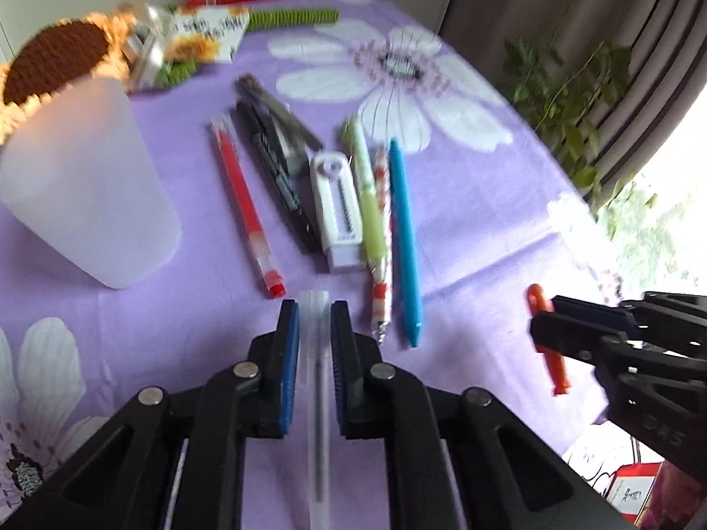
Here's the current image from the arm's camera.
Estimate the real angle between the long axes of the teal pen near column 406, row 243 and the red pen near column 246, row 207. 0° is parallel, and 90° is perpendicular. 24 deg.
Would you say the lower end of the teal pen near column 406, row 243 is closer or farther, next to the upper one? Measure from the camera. Closer.
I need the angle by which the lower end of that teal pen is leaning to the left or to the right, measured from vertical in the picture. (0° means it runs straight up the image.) 6 deg to the right.
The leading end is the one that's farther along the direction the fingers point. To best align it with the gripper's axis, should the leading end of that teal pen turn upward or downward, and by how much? Turn it 47 deg downward.
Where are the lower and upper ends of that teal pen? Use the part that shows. column 414, row 347 and column 391, row 139
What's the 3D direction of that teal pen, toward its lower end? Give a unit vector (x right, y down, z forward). (0.02, 0.93, -0.36)
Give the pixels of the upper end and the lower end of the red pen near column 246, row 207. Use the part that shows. column 217, row 116 and column 279, row 297
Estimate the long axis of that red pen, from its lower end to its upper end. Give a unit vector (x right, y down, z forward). (-0.43, -0.87, 0.26)
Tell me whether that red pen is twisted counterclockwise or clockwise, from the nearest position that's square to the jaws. Counterclockwise.
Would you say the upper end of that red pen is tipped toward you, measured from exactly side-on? No.
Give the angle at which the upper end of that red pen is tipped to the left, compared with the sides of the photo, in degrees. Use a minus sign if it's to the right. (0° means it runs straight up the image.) 19
